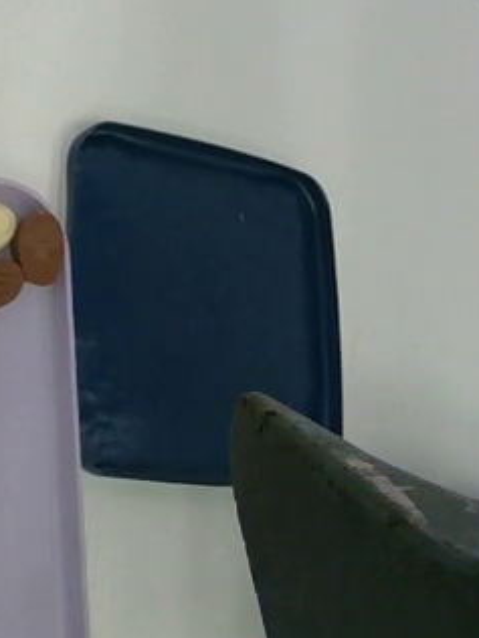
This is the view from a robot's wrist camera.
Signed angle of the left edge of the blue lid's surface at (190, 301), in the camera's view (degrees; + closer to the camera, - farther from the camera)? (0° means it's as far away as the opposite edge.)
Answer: 41
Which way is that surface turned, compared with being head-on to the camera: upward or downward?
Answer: Up.
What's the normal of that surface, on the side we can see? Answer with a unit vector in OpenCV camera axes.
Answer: (0.69, -0.16, -0.71)
